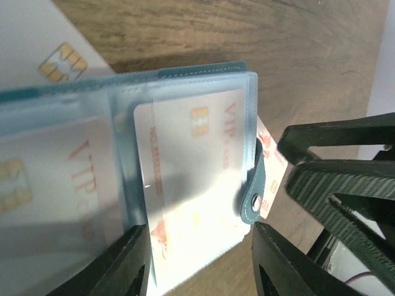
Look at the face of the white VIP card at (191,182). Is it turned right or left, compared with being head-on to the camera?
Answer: Right.
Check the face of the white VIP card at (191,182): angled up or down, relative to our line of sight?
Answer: Down.
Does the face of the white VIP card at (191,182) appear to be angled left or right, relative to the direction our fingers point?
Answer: Right.
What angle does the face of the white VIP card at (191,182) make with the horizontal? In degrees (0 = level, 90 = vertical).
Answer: 7 degrees.
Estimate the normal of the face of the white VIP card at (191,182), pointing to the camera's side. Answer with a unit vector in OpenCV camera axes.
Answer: [0.64, 0.24, -0.73]
